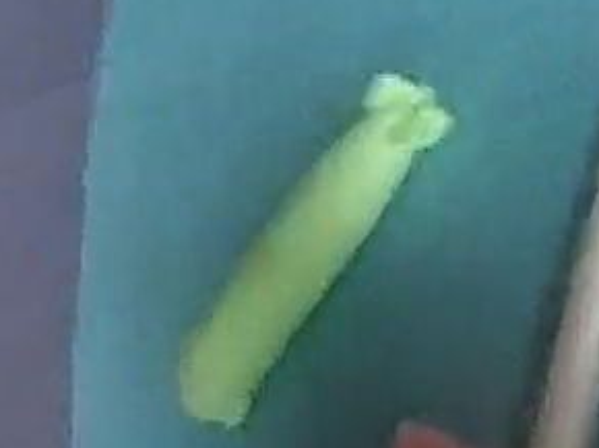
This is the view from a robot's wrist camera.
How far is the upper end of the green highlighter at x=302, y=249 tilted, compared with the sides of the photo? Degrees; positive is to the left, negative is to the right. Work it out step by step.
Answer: Ends: upper x=425, y=87; lower x=189, y=416
Result: -36
